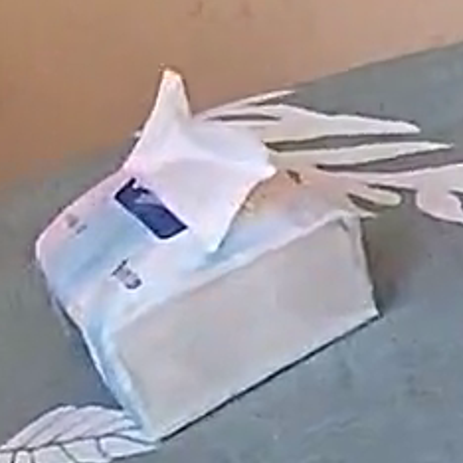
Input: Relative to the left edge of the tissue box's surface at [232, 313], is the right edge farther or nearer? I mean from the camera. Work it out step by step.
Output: Normal (right, down, forward): x=0.32, y=0.19, z=-0.93
Result: Farther.
